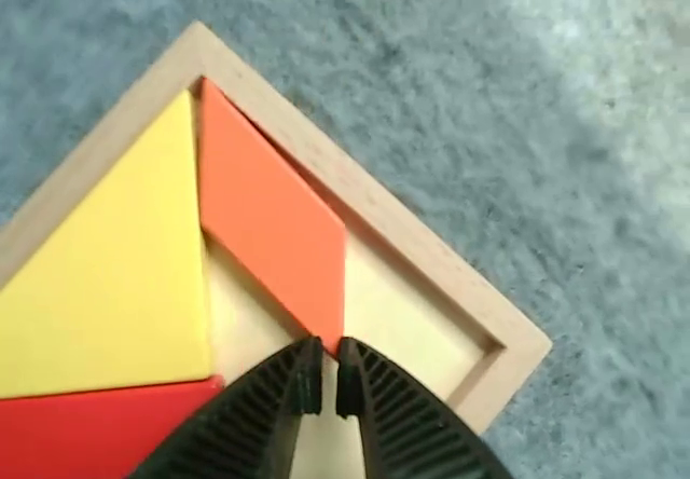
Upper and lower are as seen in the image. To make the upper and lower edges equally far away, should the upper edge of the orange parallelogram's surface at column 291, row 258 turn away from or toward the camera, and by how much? turn it away from the camera by 3 degrees
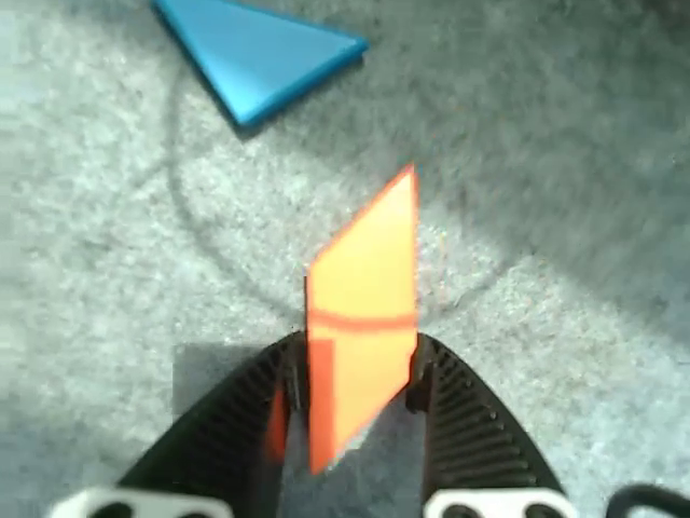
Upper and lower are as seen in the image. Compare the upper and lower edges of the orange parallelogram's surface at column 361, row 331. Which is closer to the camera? the upper edge
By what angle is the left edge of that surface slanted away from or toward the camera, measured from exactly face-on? toward the camera by 3 degrees
